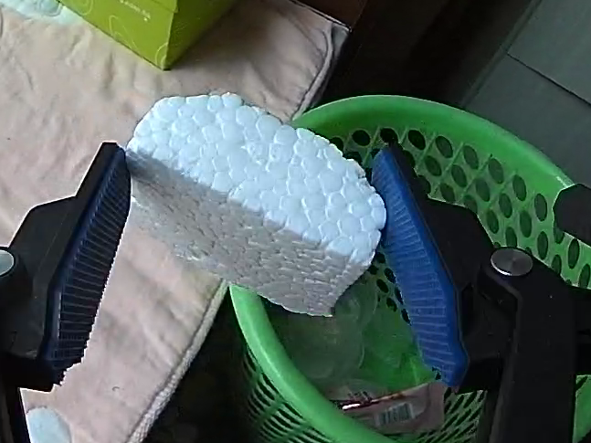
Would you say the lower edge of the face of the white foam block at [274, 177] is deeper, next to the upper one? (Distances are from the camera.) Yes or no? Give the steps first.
Normal (right, down, forward): [0.18, -0.34, -0.92]
Result: No.
